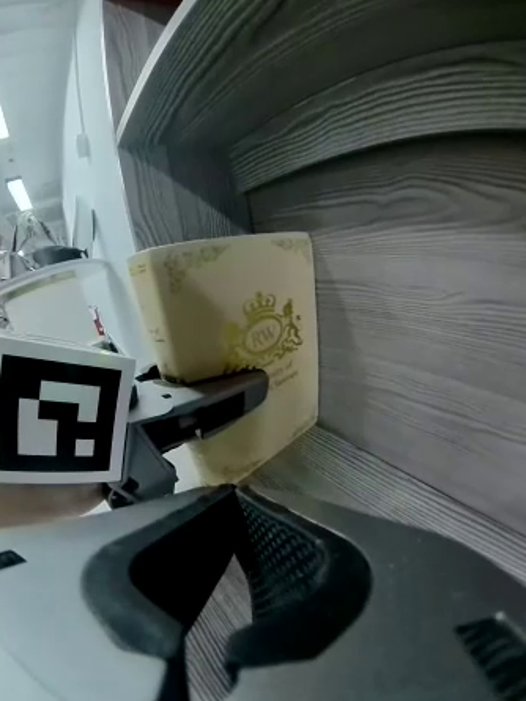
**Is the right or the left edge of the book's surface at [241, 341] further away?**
right

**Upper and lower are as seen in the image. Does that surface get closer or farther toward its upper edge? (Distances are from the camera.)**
closer

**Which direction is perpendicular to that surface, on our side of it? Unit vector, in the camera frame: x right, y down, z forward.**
[0.64, 0.21, -0.74]

